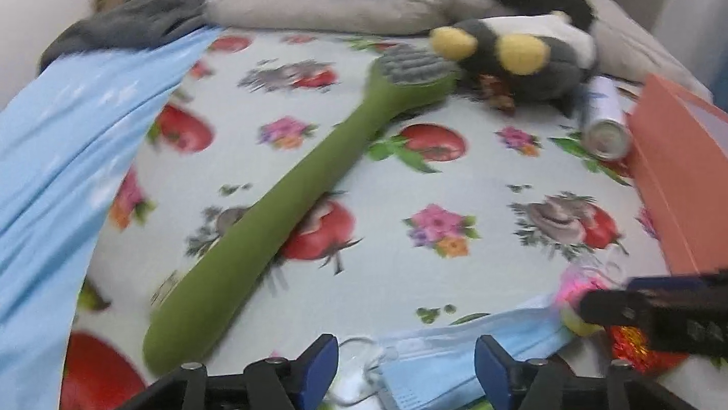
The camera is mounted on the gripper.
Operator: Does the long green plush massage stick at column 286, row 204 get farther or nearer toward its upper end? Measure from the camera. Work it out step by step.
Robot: Ends: upper column 437, row 50; lower column 157, row 375
Axis, lower to upper (right, down, forward): (0.40, -0.59, 0.70)
Result: farther
